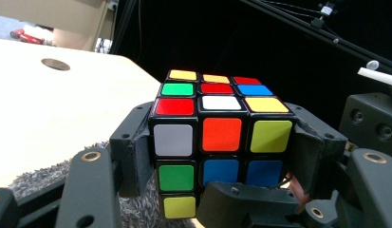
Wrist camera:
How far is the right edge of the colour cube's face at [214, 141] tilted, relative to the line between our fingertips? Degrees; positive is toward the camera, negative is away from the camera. 1
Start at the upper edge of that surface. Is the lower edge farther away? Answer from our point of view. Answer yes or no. Yes
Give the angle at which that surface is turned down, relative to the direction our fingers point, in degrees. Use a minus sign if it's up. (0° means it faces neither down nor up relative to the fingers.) 3
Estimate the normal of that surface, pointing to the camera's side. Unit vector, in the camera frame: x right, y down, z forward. x=-0.01, y=0.34, z=-0.94
